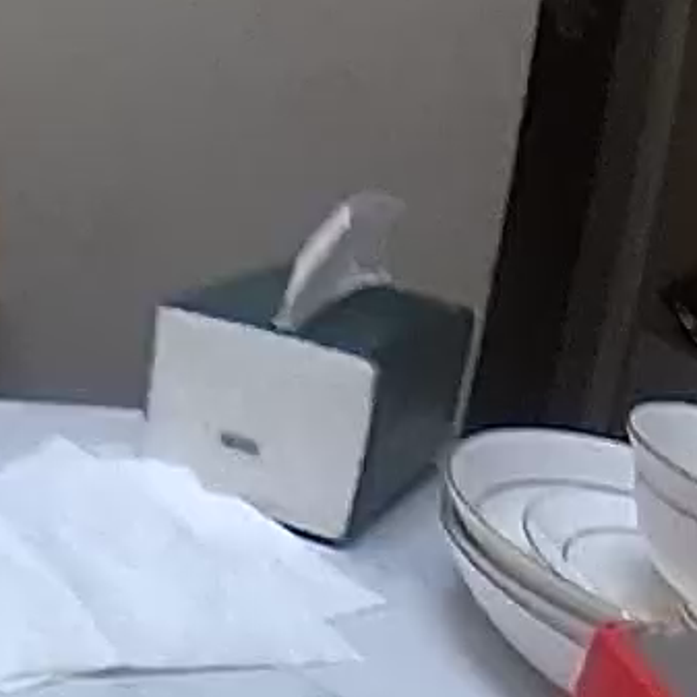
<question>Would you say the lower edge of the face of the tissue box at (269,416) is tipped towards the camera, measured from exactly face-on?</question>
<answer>no</answer>
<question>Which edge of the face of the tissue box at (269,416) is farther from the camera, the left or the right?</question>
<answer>the left edge</answer>
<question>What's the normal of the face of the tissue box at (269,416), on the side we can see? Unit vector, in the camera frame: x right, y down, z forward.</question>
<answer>x=-0.32, y=0.16, z=-0.93</answer>
